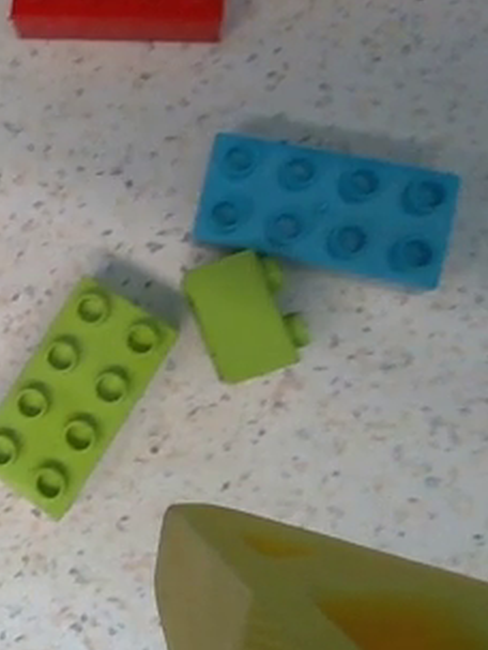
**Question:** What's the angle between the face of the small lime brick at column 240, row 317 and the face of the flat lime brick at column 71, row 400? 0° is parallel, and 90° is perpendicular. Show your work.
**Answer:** Normal (right, down, forward): (0.07, -0.04, -1.00)
Other normal: (0.08, -0.05, -1.00)
Result: 1 deg

